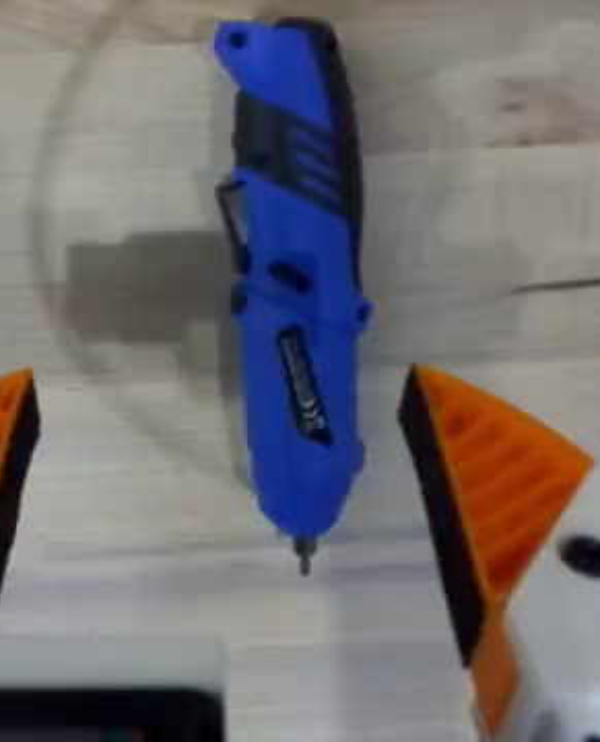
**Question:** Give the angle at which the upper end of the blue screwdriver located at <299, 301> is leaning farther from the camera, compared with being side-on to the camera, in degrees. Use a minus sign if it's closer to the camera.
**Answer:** -12

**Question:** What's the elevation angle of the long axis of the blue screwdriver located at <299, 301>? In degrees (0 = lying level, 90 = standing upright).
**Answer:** 4°.

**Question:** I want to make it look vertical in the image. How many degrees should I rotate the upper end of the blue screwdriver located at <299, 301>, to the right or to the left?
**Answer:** Turn it right by 2°.

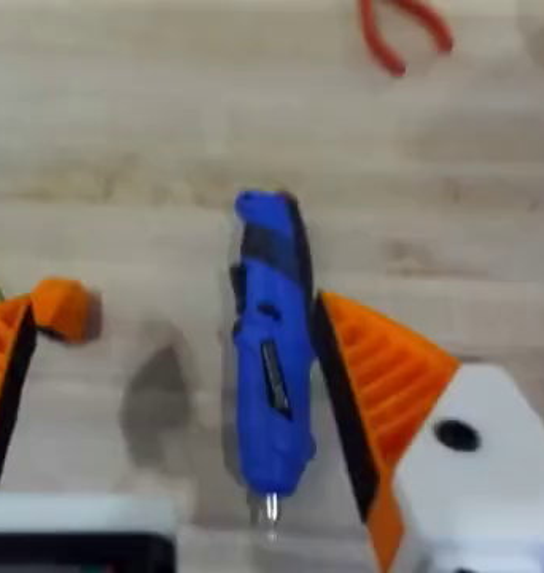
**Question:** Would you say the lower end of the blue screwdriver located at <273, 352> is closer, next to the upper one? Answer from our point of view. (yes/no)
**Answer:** Yes.

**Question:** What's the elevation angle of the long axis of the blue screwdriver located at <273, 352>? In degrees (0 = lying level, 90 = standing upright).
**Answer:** 3°.

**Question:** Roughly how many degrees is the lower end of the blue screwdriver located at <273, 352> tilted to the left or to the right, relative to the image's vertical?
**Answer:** 0°.

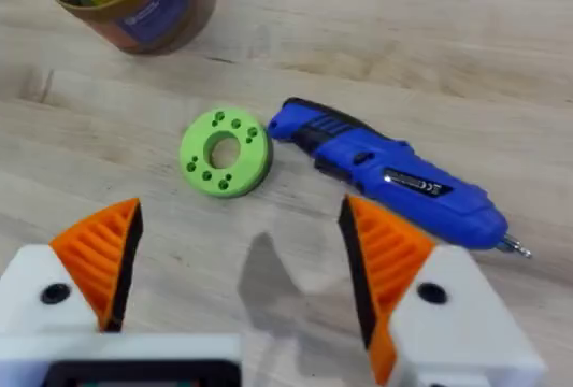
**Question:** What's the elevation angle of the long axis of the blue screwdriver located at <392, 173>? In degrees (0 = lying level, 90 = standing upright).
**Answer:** 2°.

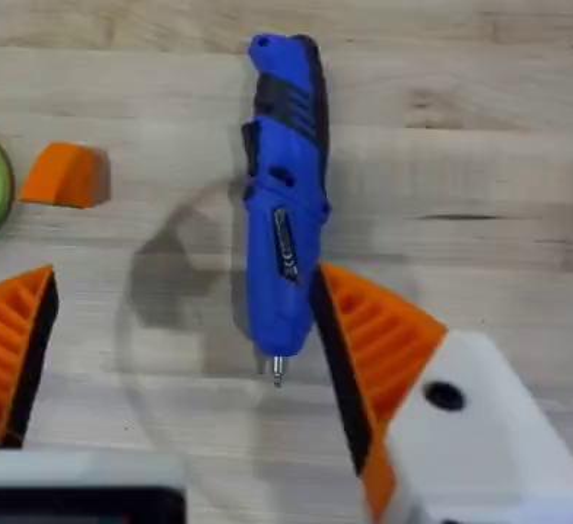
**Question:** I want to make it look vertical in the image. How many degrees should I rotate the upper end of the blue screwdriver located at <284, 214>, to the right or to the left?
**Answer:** Turn it left by 2°.

